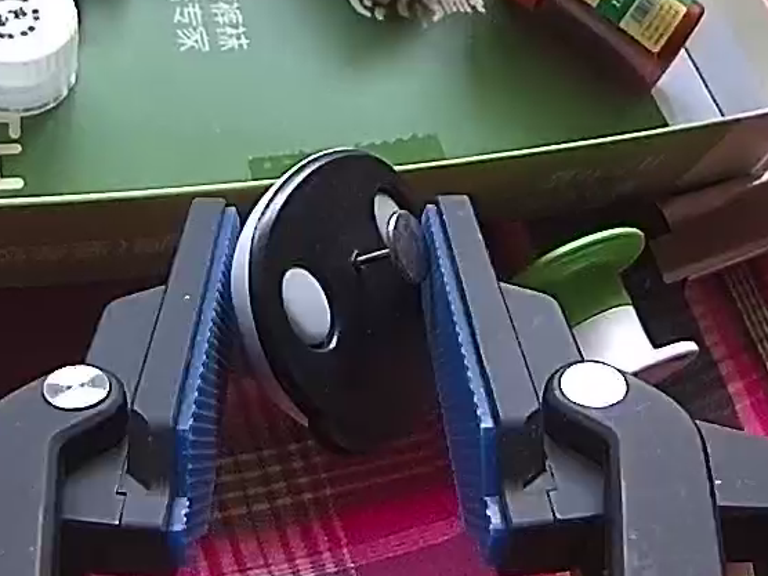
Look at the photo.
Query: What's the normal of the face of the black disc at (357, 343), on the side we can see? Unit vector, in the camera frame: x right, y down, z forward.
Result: x=0.48, y=0.03, z=-0.88
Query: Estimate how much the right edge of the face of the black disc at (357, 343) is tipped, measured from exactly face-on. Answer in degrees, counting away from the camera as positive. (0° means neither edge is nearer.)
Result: 27
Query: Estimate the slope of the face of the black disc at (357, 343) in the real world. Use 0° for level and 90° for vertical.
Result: 27°
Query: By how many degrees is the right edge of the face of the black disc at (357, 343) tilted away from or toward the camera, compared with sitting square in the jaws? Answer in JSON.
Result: {"direction": "away", "degrees": 24}
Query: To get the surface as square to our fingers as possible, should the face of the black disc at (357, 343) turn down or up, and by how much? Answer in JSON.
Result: {"turn": "down", "degrees": 32}
